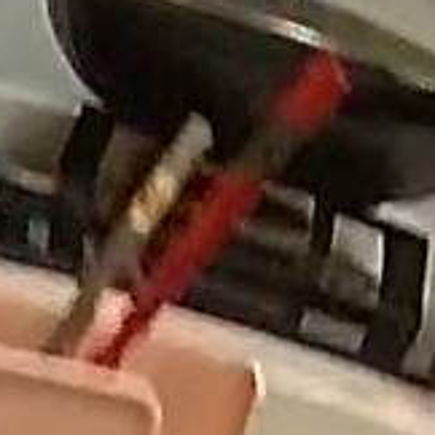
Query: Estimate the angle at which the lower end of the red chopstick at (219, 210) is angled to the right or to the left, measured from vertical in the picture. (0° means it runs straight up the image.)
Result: to the left by 39°
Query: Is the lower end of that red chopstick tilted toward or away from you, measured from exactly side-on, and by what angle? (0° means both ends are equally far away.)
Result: toward me by 3°
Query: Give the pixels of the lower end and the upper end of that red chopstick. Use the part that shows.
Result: (96, 362) and (341, 61)
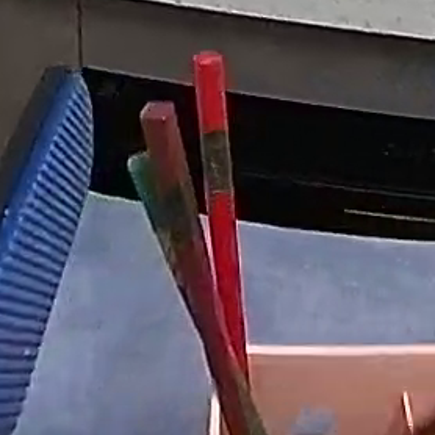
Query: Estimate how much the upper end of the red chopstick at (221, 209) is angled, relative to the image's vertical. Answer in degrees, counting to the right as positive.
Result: -6
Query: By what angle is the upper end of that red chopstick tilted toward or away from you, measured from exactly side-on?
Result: toward me by 22°
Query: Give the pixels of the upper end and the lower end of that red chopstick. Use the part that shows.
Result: (206, 52) and (237, 365)
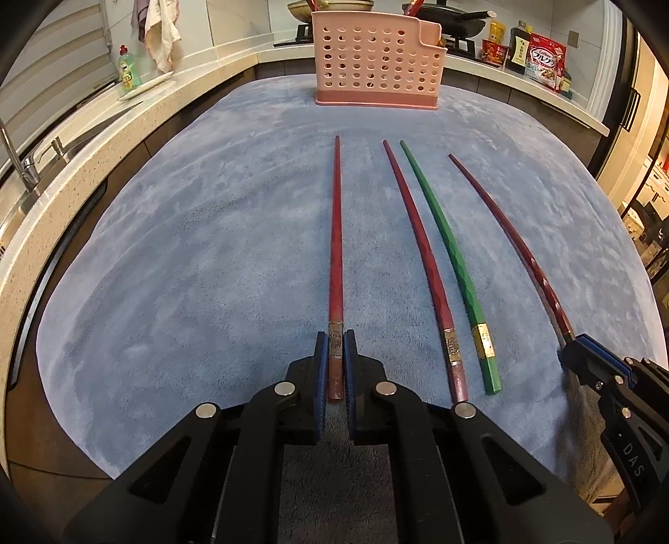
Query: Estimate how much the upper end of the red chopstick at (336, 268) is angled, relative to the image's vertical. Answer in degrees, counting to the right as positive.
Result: 1
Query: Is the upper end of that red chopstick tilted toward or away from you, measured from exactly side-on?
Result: away from me
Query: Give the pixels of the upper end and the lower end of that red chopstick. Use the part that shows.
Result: (337, 135) and (334, 401)
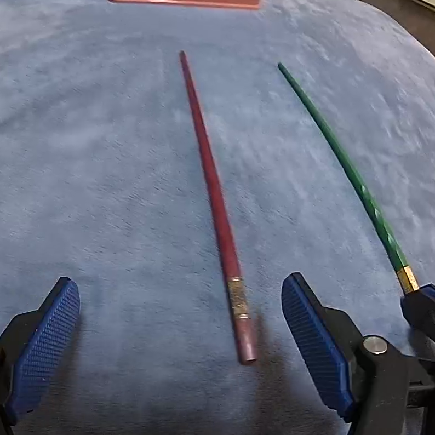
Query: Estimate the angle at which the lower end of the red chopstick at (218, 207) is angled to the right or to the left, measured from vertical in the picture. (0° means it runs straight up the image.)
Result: to the right by 12°
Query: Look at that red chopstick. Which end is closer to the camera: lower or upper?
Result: the lower end
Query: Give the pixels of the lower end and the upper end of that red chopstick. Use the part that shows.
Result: (250, 364) and (181, 51)
